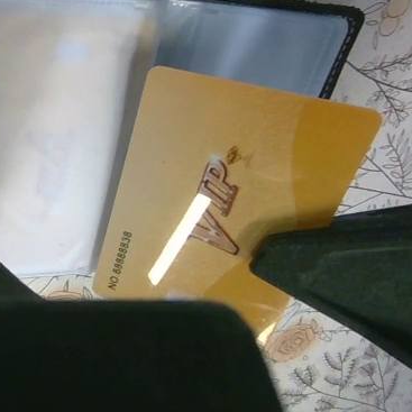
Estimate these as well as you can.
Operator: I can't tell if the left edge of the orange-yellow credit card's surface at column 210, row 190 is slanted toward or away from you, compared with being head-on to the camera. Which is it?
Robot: away from me
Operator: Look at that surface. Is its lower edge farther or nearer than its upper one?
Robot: farther
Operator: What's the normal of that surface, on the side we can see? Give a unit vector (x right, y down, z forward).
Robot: x=-0.16, y=0.39, z=-0.91
